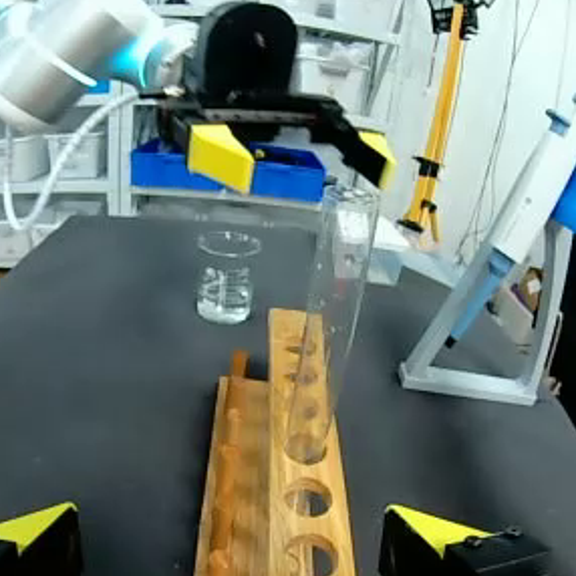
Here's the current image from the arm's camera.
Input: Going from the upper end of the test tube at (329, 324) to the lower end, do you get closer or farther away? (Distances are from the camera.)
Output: farther away
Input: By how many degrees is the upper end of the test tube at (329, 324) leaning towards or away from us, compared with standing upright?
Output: 2 degrees away from us
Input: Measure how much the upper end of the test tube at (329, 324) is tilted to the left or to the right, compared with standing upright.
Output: 3 degrees to the left
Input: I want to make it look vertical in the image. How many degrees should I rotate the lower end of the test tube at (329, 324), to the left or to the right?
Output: turn it 10 degrees to the right
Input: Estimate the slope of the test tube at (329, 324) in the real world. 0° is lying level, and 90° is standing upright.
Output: 87 degrees
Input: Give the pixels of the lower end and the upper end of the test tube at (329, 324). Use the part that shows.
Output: (301, 463) and (352, 185)
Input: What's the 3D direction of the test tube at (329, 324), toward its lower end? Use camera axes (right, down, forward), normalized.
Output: x=-0.11, y=0.92, z=0.39
